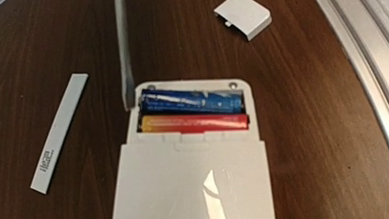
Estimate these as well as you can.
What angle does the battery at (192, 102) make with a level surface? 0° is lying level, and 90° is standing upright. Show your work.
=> Ends: left (140, 102); right (243, 102)
Axis, right to left (right, down, forward): x=-1.00, y=-0.01, z=0.01
Up: x=-0.36, y=-0.41, z=-0.83
Result: 21°.
